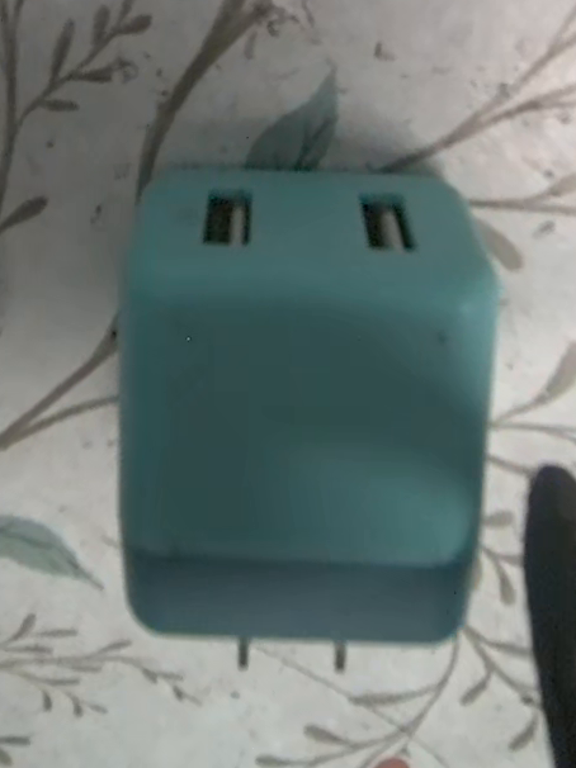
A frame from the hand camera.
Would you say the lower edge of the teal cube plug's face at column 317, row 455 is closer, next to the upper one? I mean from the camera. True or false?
false
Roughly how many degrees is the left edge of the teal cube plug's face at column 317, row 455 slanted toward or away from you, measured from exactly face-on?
toward by 3 degrees
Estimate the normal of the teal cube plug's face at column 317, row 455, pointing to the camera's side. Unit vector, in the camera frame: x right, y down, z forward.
[0.01, 0.54, -0.84]
